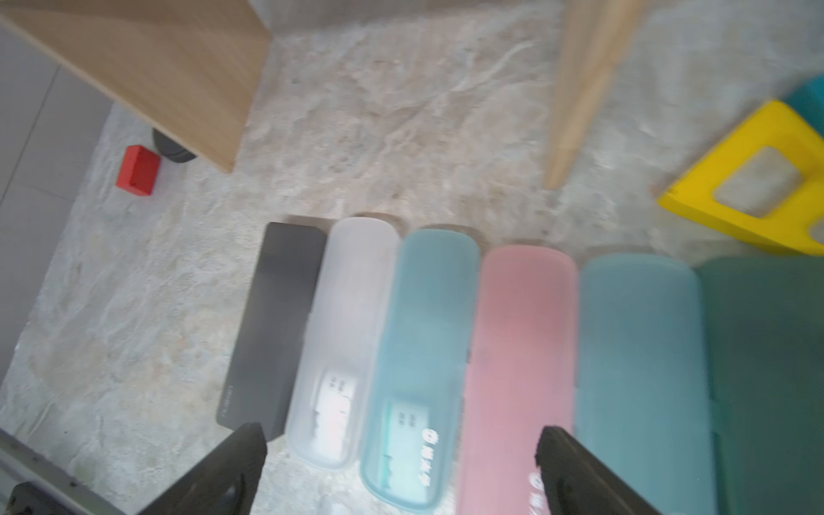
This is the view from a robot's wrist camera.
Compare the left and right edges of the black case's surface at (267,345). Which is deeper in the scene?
left
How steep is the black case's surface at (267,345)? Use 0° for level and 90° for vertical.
2°
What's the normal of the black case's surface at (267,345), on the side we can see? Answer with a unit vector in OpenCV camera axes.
x=-0.22, y=-0.25, z=-0.94
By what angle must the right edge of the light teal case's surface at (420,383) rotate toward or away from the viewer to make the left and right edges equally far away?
turn it away from the viewer by 10°
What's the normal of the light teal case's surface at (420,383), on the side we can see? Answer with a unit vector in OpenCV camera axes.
x=-0.20, y=-0.29, z=-0.94
